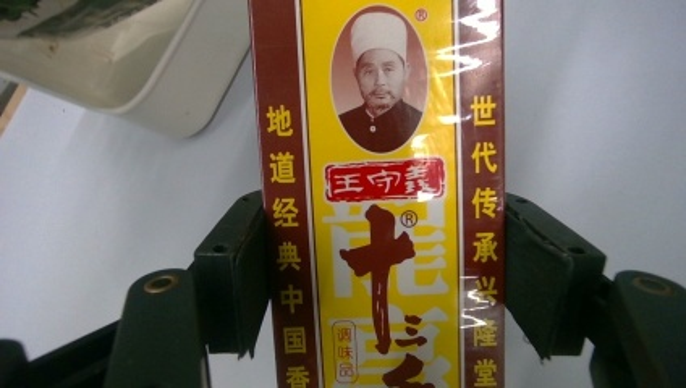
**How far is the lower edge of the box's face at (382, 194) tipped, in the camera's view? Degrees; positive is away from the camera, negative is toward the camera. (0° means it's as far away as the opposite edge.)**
6

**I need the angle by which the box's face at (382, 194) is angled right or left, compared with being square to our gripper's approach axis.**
Left by 1°

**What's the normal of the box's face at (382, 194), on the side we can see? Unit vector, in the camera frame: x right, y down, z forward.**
(-0.02, 0.11, -0.99)

